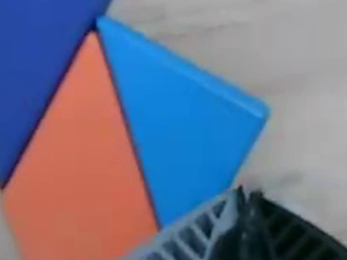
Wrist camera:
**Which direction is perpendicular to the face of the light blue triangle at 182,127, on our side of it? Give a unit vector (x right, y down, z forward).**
[-0.12, 0.28, -0.95]

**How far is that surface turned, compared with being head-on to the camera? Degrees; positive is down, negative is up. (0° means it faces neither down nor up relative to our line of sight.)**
16

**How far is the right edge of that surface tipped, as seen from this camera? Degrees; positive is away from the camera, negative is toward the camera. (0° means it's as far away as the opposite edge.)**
-6

